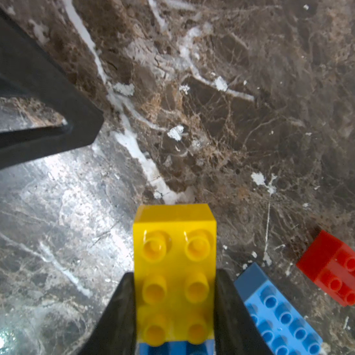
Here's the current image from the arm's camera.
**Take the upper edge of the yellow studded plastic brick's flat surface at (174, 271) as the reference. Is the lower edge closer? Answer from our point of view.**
no

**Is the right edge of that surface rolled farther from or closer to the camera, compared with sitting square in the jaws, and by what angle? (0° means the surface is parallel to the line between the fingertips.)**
farther by 3°

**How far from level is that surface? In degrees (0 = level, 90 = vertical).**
6°

